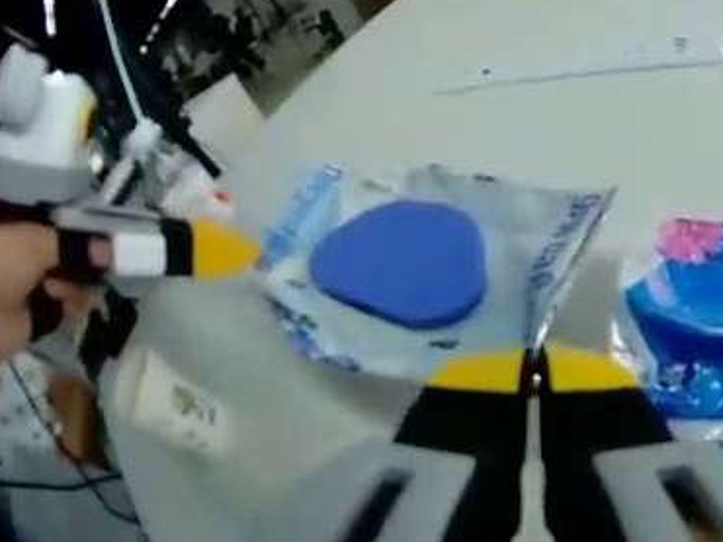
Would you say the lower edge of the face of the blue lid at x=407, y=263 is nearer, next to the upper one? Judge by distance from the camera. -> Yes
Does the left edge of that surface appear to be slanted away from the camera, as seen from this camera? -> Yes
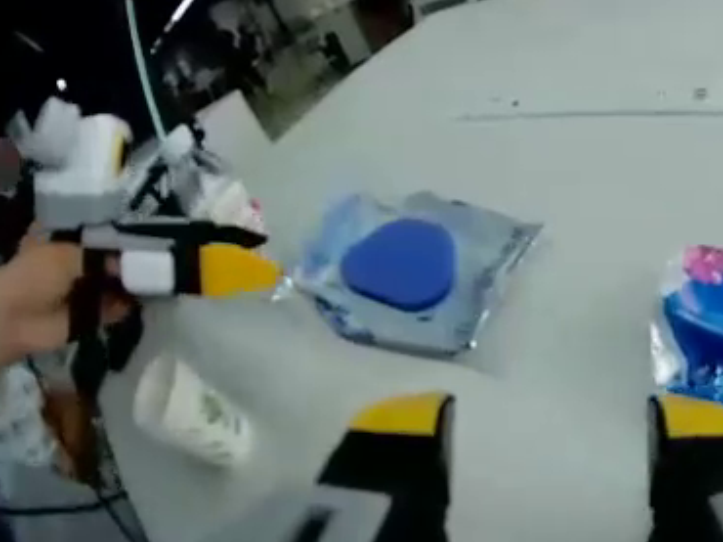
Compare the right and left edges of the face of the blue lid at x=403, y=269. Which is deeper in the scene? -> Left
